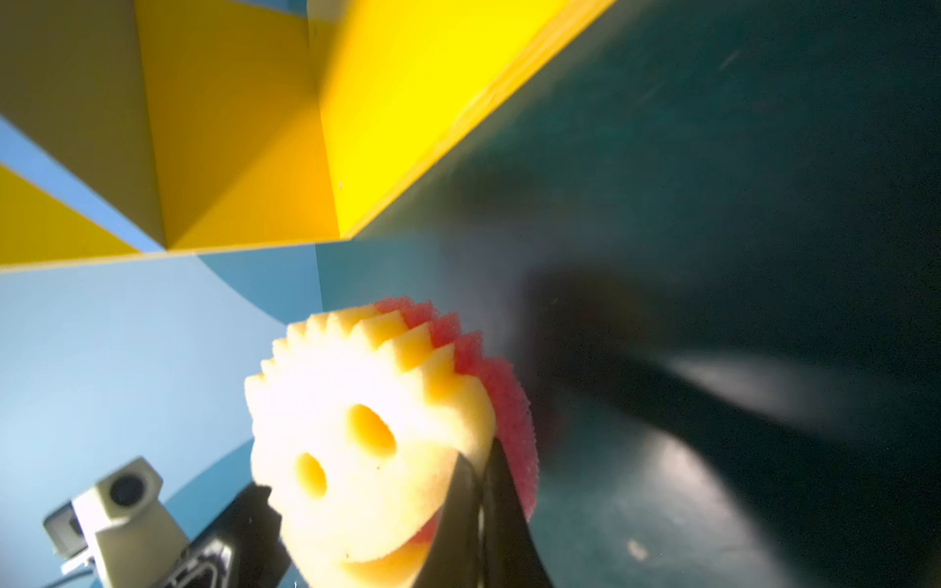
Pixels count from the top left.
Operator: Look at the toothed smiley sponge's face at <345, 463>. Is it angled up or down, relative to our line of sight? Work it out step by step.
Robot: Normal (right, down, forward): (-0.47, 0.12, -0.88)
Result: down
